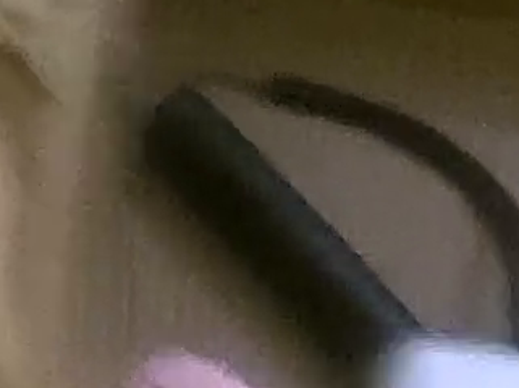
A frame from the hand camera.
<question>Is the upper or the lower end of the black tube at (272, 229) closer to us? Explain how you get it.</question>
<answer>Ends: upper (152, 107); lower (386, 356)
Axis, lower to upper (right, down, forward): (-0.63, -0.70, 0.34)
Result: lower</answer>
